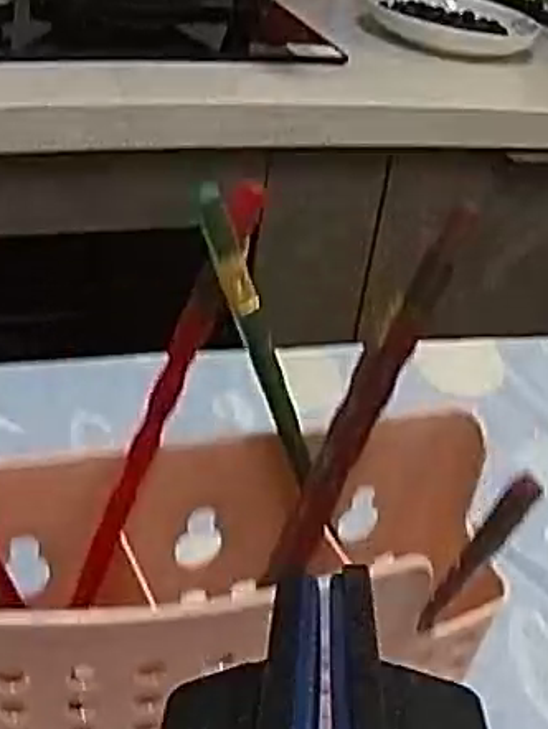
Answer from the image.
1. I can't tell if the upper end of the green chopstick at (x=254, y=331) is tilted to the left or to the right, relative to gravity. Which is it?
left
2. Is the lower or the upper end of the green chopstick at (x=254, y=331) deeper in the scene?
lower
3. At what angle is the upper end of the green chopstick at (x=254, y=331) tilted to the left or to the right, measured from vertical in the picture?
left by 19°
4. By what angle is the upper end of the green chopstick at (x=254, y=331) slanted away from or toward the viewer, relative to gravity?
toward by 11°
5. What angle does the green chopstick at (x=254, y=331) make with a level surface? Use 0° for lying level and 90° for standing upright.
65°
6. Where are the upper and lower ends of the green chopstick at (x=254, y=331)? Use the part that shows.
(x=202, y=183) and (x=306, y=479)
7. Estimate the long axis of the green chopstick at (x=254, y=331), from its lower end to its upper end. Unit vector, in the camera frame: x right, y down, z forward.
[-0.25, -0.72, -0.65]
